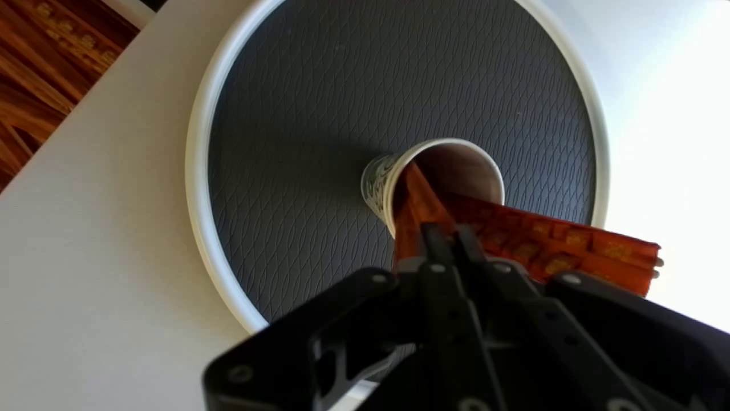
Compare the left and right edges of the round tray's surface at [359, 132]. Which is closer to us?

left

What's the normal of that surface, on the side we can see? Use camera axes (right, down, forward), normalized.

x=0.28, y=0.00, z=-0.96

